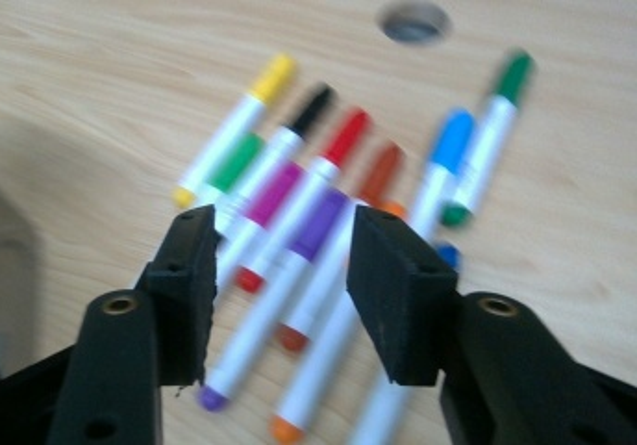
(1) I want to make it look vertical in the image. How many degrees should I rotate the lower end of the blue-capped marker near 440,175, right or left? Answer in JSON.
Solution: {"turn": "right", "degrees": 21}
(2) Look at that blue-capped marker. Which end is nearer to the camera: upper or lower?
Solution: lower
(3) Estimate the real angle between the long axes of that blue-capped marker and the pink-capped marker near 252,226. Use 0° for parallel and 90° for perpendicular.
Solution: 6 degrees
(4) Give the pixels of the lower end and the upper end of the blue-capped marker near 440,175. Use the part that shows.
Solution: 416,236 and 465,109
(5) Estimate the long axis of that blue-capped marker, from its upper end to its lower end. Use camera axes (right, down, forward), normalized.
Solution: [-0.40, 0.83, -0.39]
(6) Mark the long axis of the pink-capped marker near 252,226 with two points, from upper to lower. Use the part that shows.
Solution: 295,164 and 210,288
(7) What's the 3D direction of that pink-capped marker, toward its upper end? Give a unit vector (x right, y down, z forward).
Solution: [0.49, -0.79, 0.38]
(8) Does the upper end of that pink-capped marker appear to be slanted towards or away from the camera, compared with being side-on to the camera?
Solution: away
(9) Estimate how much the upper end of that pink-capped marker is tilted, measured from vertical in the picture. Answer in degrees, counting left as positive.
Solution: -34
